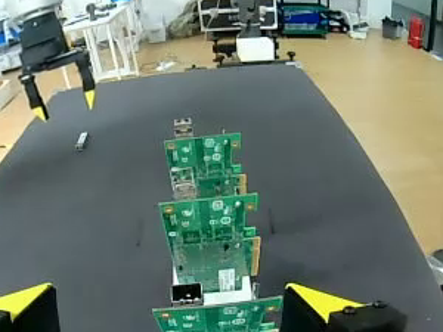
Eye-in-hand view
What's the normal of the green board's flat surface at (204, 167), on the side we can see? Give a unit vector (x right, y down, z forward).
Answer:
(0.10, 0.63, -0.77)
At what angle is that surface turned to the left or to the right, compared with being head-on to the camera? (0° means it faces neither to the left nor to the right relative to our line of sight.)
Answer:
5° right
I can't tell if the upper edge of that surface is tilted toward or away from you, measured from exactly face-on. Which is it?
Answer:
toward
